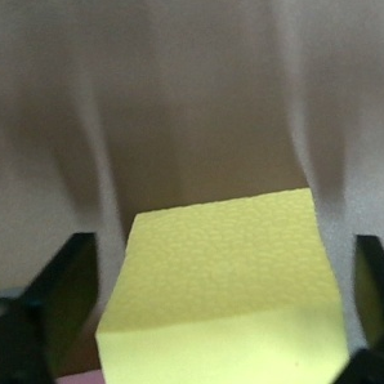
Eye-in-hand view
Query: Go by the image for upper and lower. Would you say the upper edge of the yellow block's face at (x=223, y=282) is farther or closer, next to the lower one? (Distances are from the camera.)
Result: farther
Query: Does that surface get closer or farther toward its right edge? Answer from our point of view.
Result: closer
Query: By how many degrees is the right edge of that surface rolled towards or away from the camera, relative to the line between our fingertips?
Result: 6° towards
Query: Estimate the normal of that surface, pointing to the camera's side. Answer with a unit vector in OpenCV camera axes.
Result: (-0.16, -0.90, -0.41)
